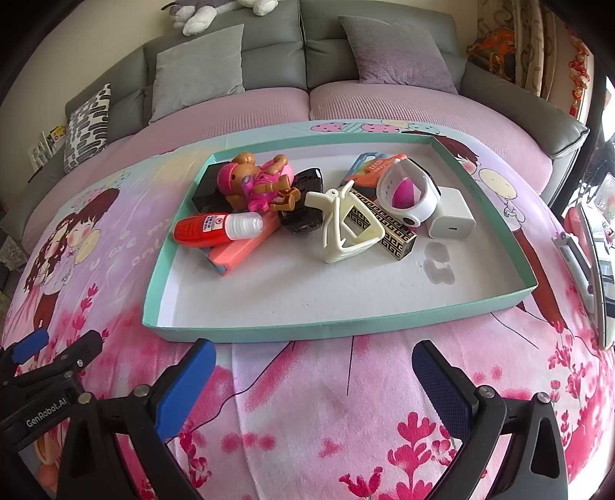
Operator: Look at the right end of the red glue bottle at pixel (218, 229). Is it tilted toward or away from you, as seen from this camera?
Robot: Toward.
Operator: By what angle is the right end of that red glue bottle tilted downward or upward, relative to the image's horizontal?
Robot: Up by 8 degrees.
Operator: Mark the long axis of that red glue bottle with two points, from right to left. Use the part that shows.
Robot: (263, 224) and (173, 235)
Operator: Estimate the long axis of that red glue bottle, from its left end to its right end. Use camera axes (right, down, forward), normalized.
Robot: x=0.99, y=-0.06, z=-0.14
